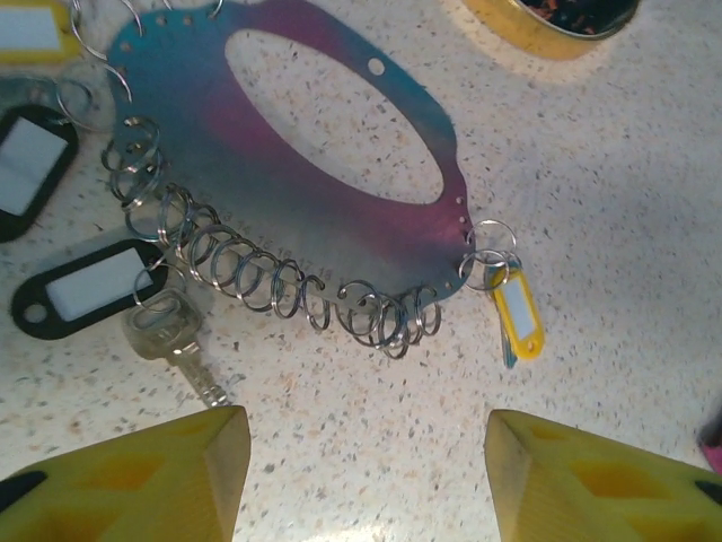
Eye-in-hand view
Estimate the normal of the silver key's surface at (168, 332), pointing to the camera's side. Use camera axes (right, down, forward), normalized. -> (0.35, -0.14, -0.93)
